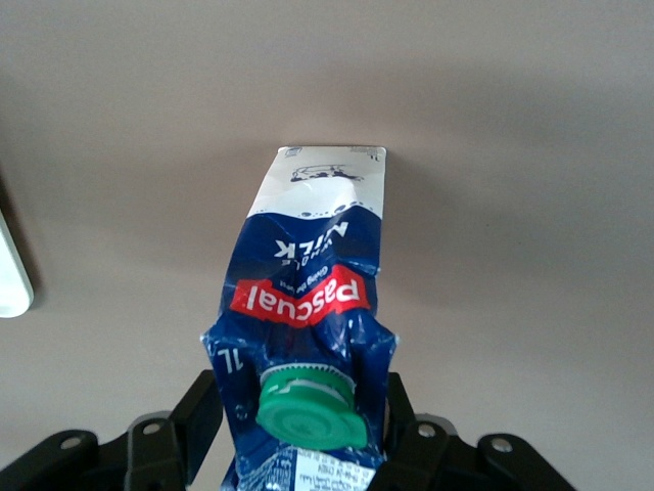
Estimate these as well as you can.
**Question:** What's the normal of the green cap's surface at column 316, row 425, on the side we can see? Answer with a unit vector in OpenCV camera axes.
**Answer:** x=-0.13, y=0.61, z=-0.78

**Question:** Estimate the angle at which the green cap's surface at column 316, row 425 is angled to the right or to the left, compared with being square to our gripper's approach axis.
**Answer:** 9 deg left.

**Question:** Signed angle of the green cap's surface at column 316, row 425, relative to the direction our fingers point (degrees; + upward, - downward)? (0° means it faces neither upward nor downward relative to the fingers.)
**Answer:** -31

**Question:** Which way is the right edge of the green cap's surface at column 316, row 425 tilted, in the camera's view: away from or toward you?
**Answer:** Toward.

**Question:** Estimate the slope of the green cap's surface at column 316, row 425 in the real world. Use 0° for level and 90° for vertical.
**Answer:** 6 deg.

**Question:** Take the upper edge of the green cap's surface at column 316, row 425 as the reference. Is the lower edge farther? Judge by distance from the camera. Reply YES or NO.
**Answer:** YES

